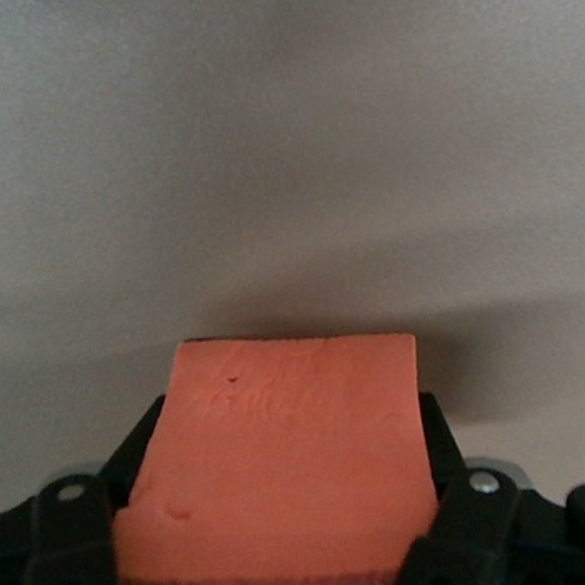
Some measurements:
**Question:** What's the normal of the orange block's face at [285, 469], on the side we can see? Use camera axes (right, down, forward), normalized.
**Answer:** (-0.06, -0.80, -0.60)

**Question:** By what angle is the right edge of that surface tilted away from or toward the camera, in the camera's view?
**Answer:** Toward by 5°

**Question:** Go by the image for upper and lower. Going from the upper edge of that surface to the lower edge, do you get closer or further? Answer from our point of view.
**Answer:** Closer

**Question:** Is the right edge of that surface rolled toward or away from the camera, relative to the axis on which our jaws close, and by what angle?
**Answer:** Toward by 1°

